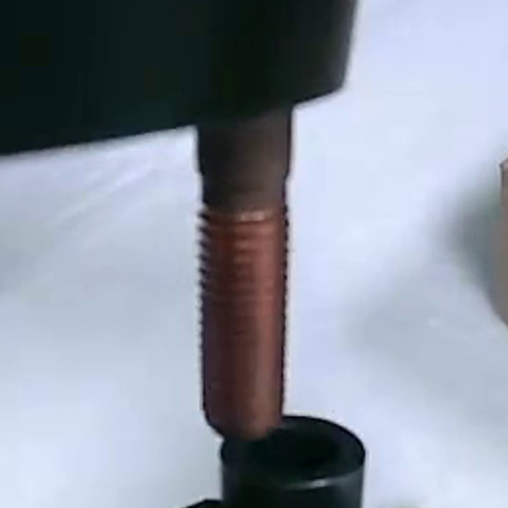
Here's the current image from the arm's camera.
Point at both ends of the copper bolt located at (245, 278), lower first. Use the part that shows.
(246, 438) and (244, 108)
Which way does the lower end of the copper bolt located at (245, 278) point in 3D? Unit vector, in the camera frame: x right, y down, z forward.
x=-0.01, y=0.91, z=0.41
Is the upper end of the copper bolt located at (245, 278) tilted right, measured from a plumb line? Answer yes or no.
Yes
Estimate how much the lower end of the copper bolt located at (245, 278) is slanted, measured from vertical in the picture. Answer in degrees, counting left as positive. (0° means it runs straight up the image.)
0
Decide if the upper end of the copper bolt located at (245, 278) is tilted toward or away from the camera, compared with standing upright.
Away from the camera
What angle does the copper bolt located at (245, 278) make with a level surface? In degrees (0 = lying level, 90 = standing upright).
64°
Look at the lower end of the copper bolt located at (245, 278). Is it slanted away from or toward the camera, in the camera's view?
Away from the camera
